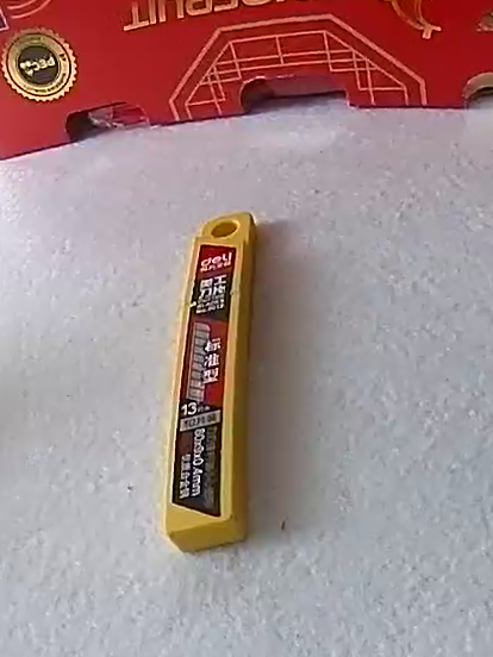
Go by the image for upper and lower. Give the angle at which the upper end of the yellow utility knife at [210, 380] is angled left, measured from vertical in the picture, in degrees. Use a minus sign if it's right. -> -4
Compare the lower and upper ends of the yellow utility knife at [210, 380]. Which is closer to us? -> lower
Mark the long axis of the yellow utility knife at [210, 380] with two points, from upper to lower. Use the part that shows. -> [226, 212] and [205, 550]
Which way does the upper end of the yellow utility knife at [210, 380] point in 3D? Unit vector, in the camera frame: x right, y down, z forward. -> [0.01, -0.69, 0.72]
